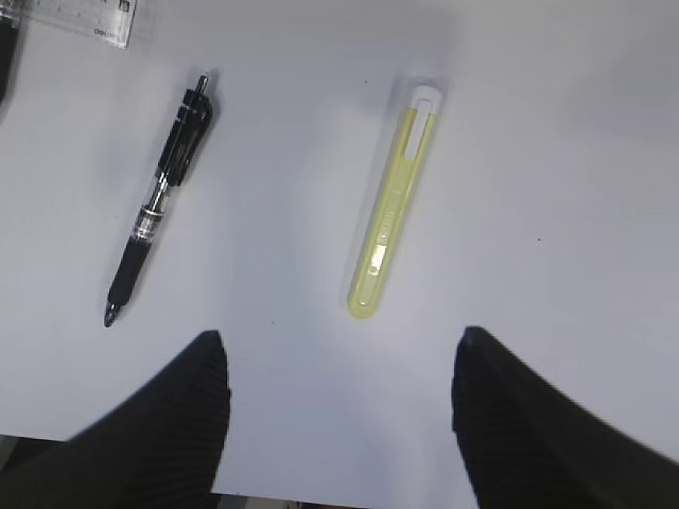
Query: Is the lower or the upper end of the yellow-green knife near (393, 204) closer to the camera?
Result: upper
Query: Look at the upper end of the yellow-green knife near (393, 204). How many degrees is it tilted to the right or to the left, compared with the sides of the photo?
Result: right by 18°
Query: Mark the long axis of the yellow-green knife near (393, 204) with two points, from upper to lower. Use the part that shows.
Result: (430, 86) and (357, 317)
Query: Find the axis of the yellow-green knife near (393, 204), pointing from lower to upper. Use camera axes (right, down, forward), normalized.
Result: [0.26, -0.90, -0.34]
